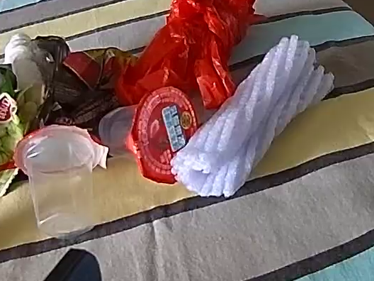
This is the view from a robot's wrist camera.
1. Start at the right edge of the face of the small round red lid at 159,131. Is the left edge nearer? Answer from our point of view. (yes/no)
Yes.
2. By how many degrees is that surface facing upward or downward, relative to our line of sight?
1° down.
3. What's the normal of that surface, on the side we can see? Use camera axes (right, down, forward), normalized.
x=0.76, y=0.02, z=-0.65
